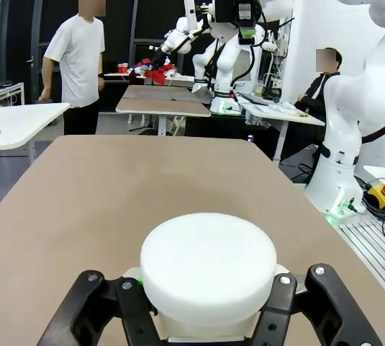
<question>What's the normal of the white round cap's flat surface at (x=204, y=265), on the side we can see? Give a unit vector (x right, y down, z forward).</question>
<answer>(-0.04, -0.90, -0.43)</answer>
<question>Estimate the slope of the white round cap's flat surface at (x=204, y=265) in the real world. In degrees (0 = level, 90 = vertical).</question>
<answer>7 deg</answer>
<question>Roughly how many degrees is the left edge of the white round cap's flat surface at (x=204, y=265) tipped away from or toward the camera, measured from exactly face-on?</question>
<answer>2 deg away</answer>
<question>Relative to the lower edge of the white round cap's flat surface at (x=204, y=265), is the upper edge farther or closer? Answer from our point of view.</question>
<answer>farther</answer>
